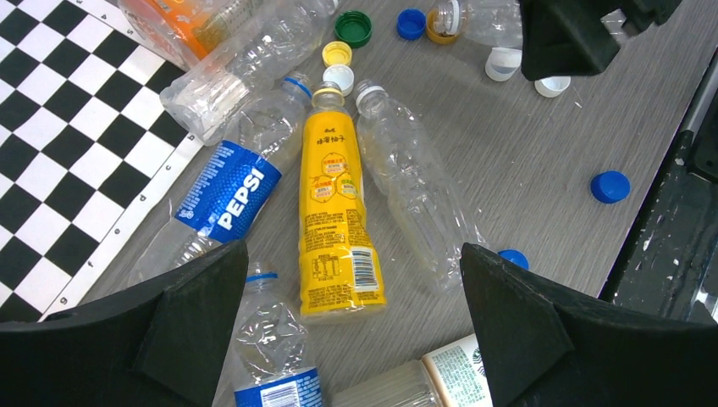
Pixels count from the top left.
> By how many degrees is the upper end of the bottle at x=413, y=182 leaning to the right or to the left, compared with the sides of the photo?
25° to the left.
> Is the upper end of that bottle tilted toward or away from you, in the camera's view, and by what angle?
27° away from me.
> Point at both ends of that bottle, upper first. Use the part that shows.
x=365, y=80 and x=461, y=284
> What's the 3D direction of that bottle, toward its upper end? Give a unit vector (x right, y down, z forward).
[-0.32, -0.84, 0.43]
